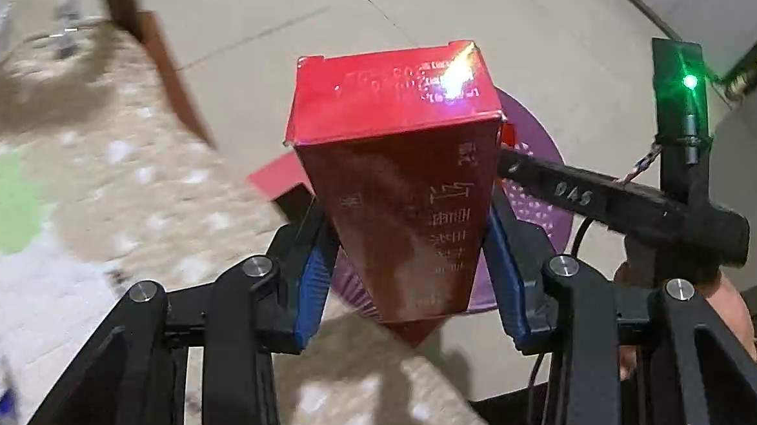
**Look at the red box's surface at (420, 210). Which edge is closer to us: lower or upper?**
the upper edge

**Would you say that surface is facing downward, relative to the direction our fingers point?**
yes

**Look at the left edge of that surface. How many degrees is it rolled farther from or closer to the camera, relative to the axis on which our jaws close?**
6 degrees closer to the camera

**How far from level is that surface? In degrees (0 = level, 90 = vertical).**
77 degrees

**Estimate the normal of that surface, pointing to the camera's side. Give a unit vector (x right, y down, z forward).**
[0.05, 0.84, -0.53]

